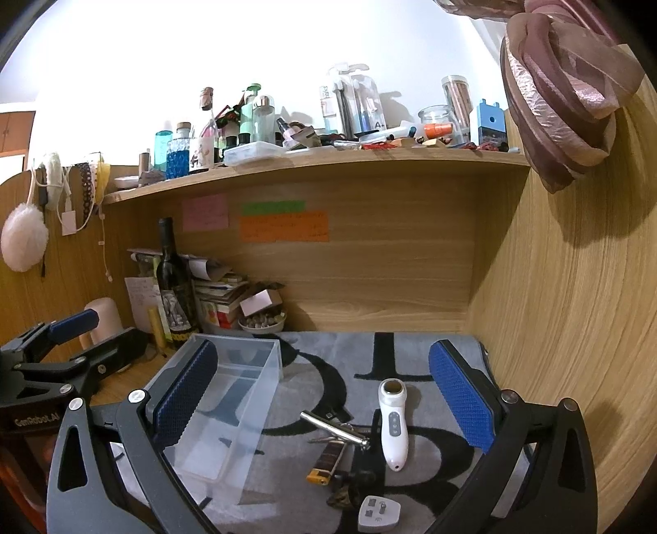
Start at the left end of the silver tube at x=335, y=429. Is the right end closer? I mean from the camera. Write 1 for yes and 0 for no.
1

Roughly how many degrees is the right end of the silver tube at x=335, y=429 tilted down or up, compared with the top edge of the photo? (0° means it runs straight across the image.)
25 deg down.

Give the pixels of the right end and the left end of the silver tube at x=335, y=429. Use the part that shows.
x=370, y=444 and x=300, y=412

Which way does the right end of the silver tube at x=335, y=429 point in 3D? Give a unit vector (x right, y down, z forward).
x=0.80, y=0.07, z=-0.59

